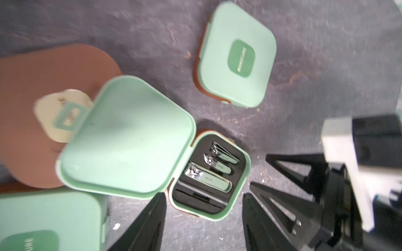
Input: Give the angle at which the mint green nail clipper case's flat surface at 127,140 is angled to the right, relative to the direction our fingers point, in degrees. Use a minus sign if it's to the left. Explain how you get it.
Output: Normal (right, down, forward): x=0.47, y=0.20, z=-0.86
Fingers: x=0.01, y=-0.47, z=0.88
Result: 29
